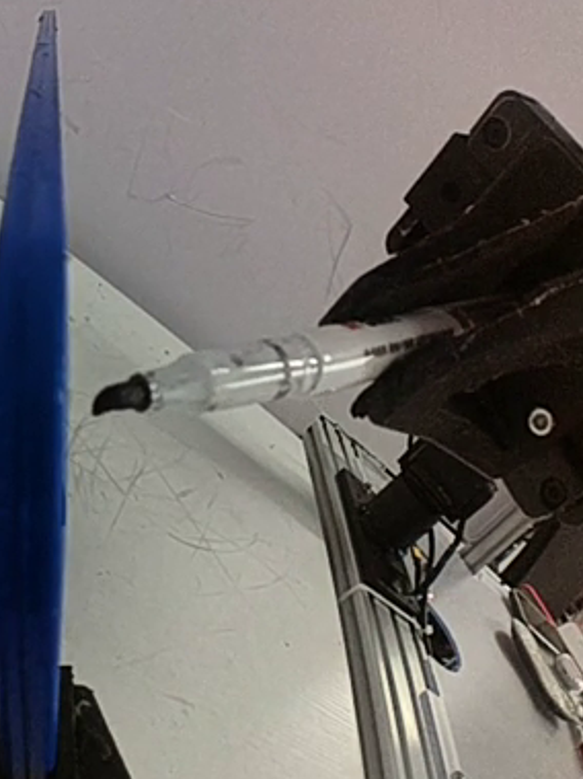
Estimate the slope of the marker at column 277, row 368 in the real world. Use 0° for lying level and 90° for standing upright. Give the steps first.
Ends: left column 92, row 408; right column 462, row 325
Axis, right to left (right, down, forward): x=-0.70, y=0.17, z=-0.69
Up: x=0.68, y=-0.70, z=-0.23
Result: 26°.
